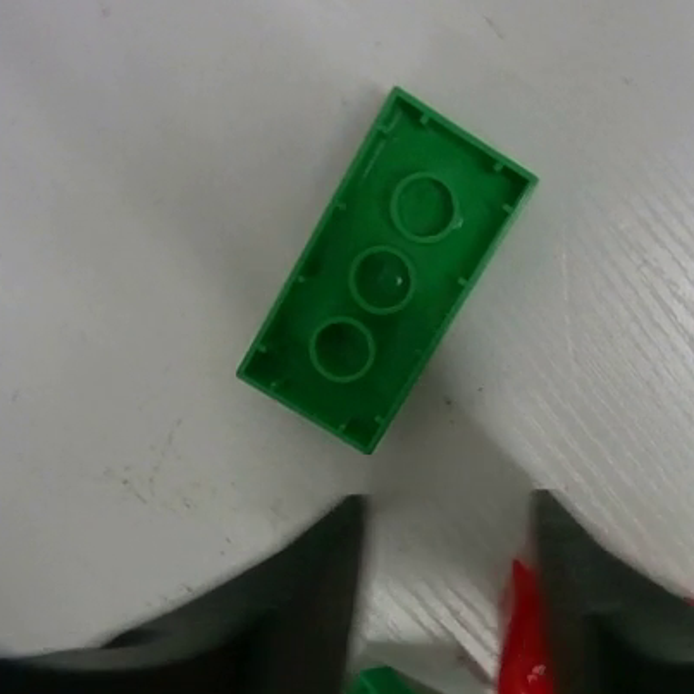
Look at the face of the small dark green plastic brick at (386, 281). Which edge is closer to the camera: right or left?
the right edge
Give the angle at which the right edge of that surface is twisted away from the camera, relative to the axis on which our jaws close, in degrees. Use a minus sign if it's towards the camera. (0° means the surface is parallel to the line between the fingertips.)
-2
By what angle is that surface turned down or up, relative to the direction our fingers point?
37 degrees up
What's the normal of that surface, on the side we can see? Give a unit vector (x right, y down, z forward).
x=-0.22, y=0.12, z=-0.97
